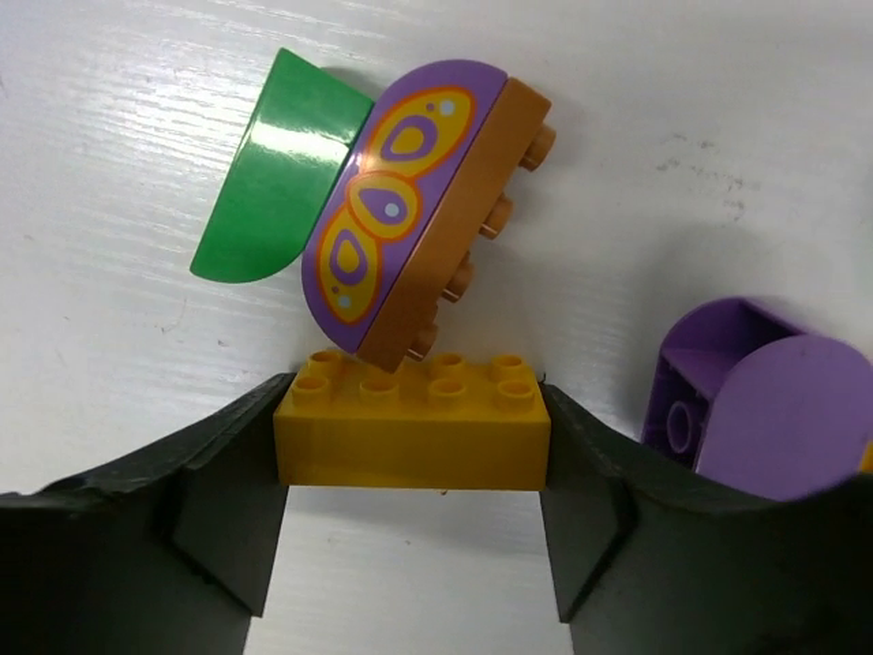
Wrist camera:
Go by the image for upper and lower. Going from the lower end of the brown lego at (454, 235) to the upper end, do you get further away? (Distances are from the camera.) no
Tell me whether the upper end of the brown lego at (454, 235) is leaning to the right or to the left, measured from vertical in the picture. right
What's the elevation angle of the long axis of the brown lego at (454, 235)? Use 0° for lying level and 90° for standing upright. 1 degree
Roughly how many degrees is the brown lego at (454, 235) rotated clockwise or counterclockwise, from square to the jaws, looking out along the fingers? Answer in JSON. {"direction": "CW", "degrees": 30}
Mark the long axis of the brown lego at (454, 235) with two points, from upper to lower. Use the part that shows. (531, 88) and (383, 370)
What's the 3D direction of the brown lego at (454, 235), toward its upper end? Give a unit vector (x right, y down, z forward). x=0.46, y=-0.83, z=-0.31
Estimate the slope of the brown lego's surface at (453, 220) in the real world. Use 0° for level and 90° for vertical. 2 degrees
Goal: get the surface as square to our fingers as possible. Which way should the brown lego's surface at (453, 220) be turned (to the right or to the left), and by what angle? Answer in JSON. {"turn": "left", "degrees": 1}
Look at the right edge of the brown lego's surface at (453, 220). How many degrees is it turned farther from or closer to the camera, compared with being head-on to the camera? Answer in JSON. {"direction": "farther", "degrees": 2}
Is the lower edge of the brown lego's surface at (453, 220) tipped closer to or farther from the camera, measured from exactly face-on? farther
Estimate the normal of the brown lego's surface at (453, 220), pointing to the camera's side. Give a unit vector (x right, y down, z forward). x=0.01, y=0.34, z=-0.94
